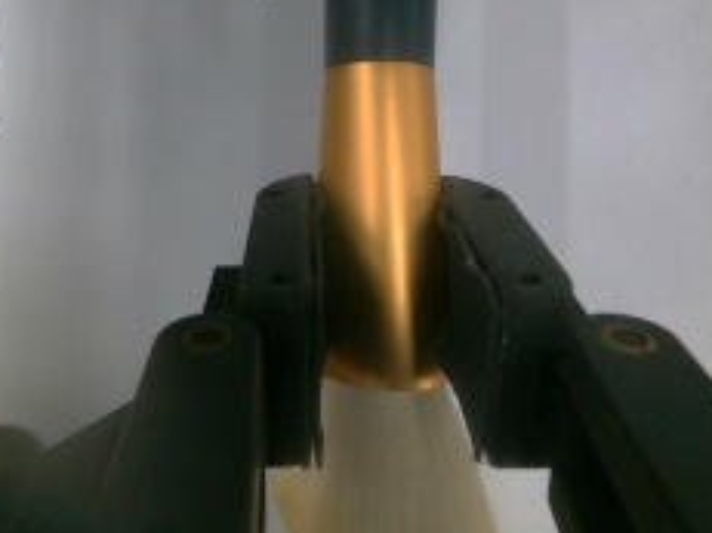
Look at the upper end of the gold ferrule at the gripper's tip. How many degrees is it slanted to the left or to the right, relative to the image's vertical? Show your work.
Ends: upper (373, 62); lower (390, 389)
Result: to the left by 3°

